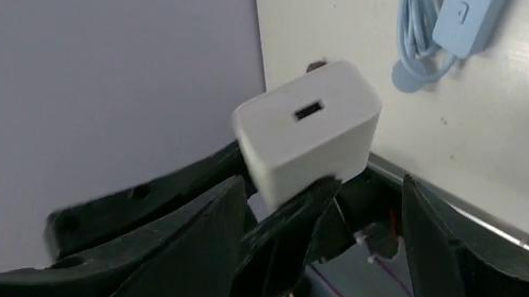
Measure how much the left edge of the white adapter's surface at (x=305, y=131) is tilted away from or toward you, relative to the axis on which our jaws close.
toward me by 3°
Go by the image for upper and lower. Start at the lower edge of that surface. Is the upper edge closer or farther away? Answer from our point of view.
farther away
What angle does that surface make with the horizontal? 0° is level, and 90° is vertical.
70°
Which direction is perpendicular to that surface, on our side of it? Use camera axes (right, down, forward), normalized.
(-0.11, -0.40, -0.91)
